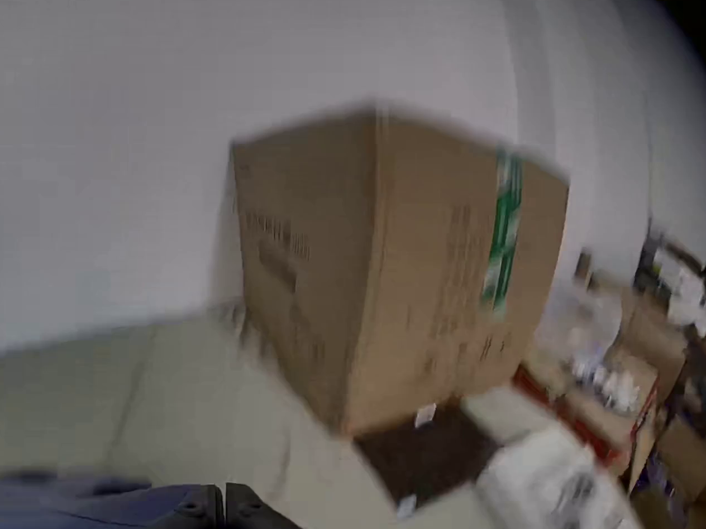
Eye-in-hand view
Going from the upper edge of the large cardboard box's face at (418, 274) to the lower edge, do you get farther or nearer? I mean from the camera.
Farther
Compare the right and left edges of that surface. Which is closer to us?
Left
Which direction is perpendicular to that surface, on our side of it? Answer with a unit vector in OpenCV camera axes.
[0.50, 0.32, -0.81]
